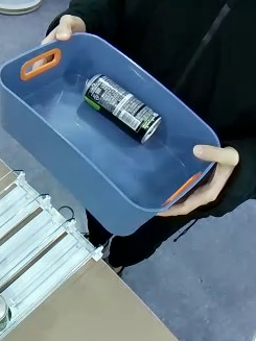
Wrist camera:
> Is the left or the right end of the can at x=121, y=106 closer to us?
right
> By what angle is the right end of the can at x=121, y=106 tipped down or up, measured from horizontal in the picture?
38 deg down
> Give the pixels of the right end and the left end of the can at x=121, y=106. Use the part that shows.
x=154, y=133 and x=86, y=81
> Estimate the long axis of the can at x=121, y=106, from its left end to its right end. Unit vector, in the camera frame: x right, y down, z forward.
x=0.76, y=0.65, z=-0.07
